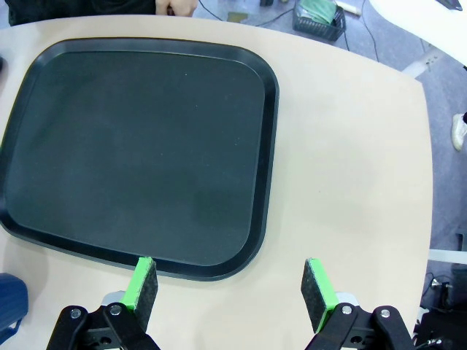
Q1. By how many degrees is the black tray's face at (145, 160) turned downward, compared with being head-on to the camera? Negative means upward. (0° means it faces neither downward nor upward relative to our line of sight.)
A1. -13

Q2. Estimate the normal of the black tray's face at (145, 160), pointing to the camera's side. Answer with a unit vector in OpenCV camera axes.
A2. x=0.09, y=-0.17, z=-0.98

